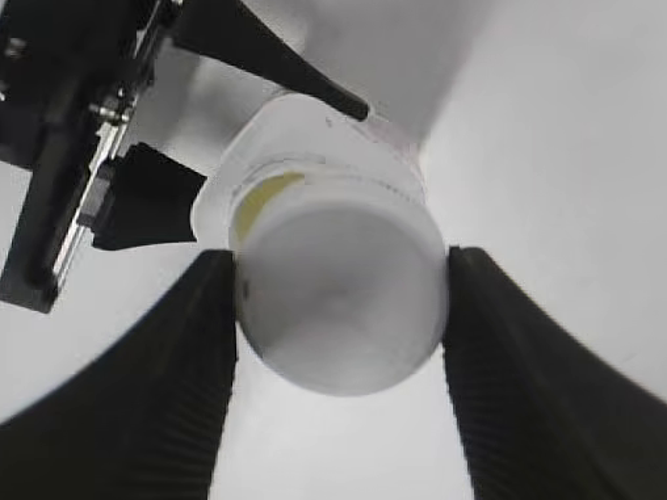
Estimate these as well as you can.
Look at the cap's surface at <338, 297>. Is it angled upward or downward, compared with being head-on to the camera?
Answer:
Downward.
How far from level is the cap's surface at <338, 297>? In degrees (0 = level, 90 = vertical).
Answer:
9 degrees.
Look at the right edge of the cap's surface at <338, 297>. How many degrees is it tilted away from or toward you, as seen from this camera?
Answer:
4 degrees toward me.
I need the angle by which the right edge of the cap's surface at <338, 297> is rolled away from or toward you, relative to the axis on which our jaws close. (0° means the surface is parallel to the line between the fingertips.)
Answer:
4 degrees toward me.
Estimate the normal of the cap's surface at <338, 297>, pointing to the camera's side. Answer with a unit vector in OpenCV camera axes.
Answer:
x=-0.07, y=0.20, z=-0.98
